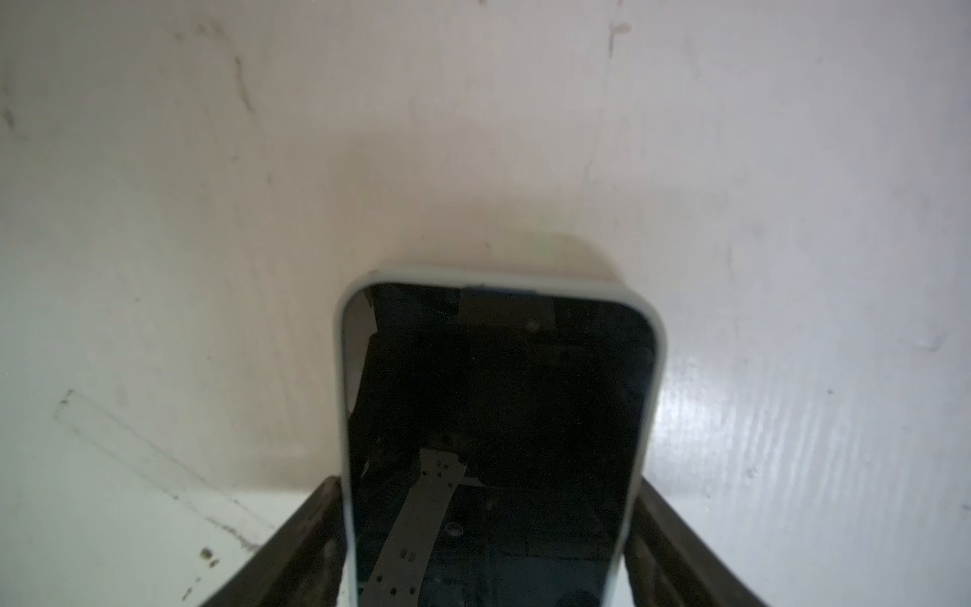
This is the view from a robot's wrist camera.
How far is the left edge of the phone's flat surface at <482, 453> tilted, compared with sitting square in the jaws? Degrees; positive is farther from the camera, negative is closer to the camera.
2
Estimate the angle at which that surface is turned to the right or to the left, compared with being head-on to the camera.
To the left by 3°.
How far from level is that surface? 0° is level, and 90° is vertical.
4°.
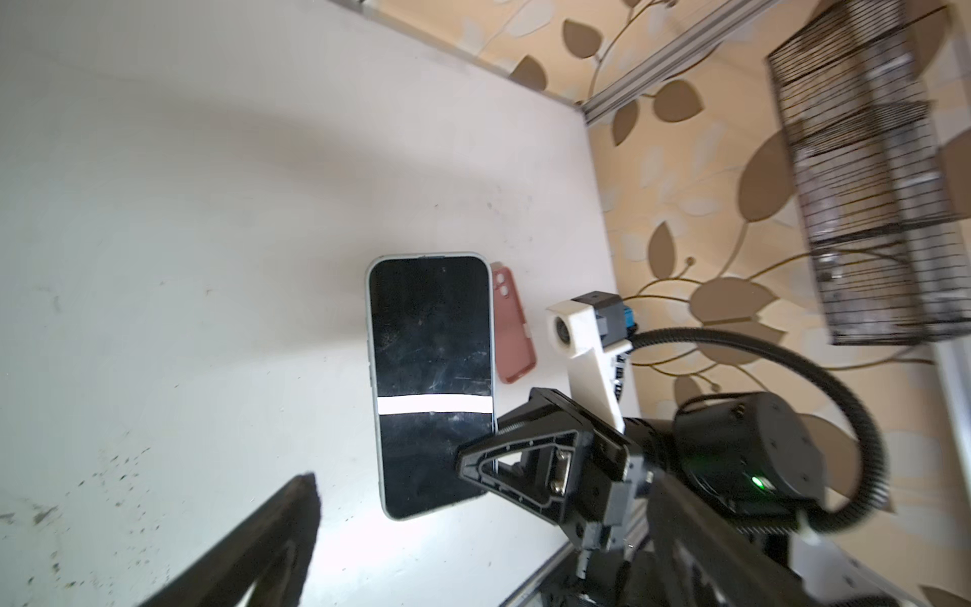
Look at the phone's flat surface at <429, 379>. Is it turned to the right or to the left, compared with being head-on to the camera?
To the right.
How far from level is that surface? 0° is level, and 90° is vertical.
22°.
